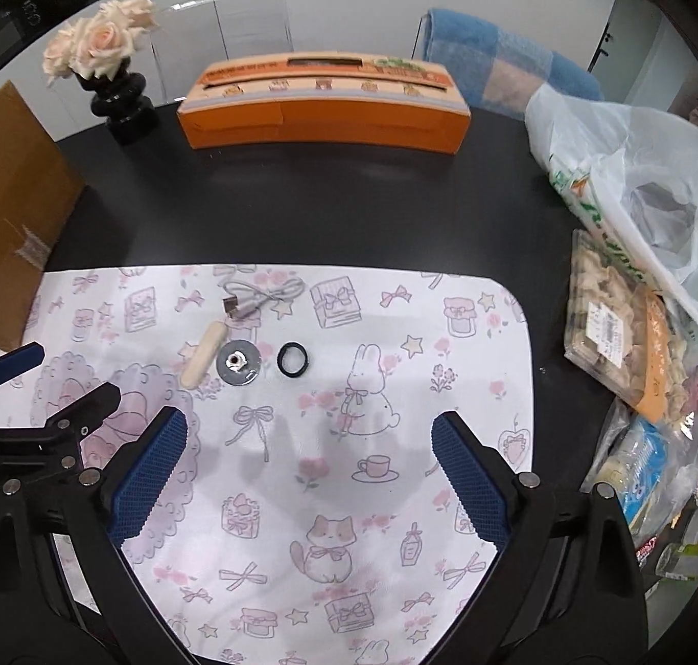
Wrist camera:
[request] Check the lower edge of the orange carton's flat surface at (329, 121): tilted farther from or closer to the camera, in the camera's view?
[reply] farther from the camera
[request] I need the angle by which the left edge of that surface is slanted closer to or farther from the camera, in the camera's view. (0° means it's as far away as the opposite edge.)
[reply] farther from the camera by 2 deg
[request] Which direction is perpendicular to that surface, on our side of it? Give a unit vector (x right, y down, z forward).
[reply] (-0.03, 0.95, -0.30)
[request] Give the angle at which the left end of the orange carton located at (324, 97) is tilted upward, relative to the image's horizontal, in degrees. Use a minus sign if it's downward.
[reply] 0
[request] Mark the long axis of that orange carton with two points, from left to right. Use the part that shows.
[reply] (177, 112) and (470, 113)
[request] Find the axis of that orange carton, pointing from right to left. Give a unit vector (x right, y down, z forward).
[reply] (-1.00, -0.05, -0.04)
